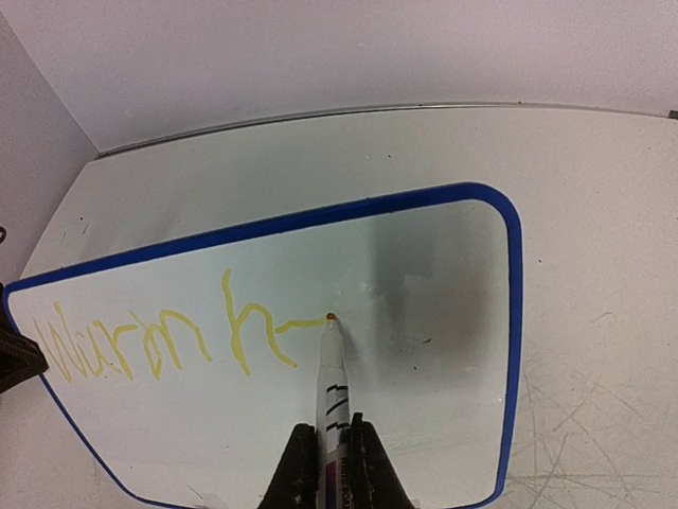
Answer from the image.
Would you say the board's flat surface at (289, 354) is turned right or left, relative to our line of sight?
Left.
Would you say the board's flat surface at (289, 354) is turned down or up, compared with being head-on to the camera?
Down.
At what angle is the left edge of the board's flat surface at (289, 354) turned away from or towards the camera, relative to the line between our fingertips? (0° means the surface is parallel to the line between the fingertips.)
Away from the camera by 7 deg.
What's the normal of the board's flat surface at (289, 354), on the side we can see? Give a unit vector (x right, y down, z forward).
[-0.10, 0.35, -0.93]
